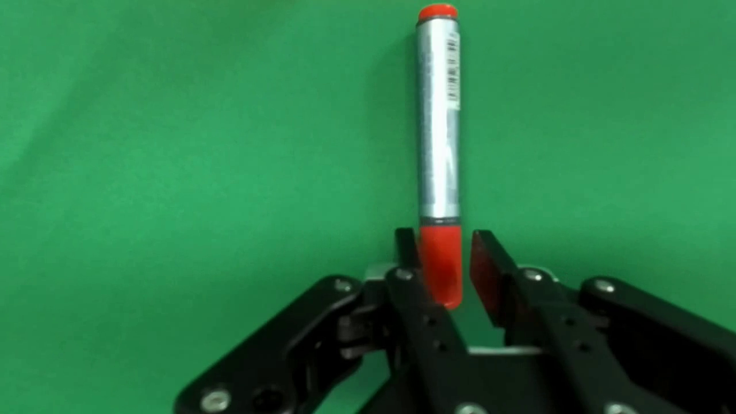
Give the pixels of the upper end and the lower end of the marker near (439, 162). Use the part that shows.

(436, 4) and (441, 308)

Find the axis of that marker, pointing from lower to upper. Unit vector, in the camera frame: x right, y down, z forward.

(-0.02, -1.00, -0.03)

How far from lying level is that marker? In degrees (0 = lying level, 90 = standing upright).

0 degrees.

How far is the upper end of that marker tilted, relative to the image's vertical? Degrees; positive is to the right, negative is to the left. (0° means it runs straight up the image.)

-1

